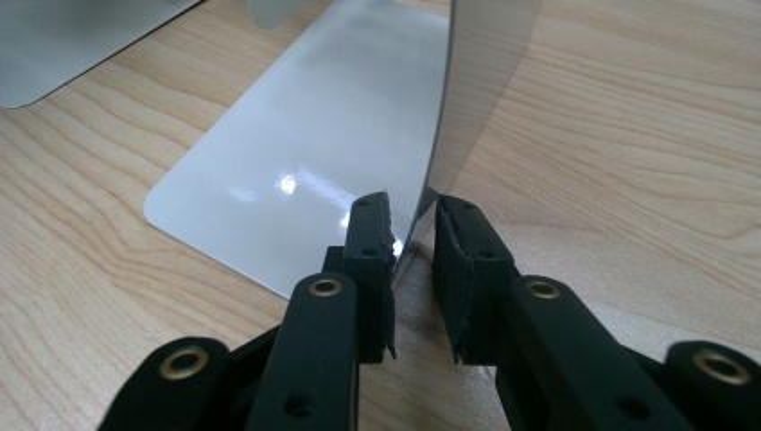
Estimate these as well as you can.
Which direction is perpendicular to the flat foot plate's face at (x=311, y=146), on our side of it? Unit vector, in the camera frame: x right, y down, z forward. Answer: (-0.02, -0.50, -0.86)
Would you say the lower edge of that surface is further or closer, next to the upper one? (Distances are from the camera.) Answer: closer
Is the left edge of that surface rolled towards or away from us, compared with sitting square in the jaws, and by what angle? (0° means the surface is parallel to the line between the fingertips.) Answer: 2 deg away
